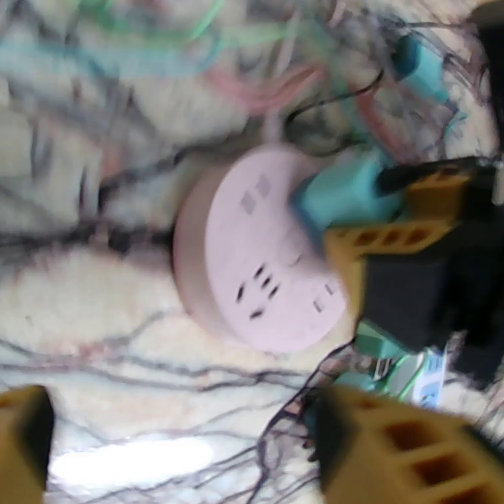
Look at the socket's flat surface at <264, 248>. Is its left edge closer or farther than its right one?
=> closer
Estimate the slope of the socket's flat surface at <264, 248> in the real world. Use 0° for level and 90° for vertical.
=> 1°
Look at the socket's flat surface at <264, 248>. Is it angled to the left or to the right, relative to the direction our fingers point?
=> to the right
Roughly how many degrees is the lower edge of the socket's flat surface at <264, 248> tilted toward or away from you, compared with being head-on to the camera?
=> toward me by 4°
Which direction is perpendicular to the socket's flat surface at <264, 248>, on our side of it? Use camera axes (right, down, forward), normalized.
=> [0.63, -0.05, -0.78]
